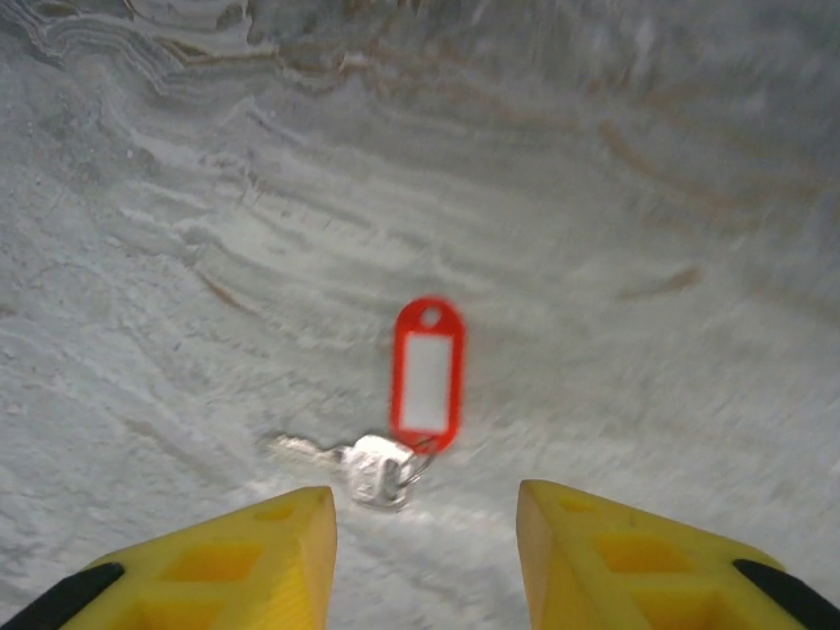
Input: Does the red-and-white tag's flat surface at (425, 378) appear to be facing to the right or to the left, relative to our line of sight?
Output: Left.
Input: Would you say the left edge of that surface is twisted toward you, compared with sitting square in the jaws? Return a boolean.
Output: False
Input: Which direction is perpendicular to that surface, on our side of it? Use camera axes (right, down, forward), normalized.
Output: [-0.17, 0.05, -0.98]
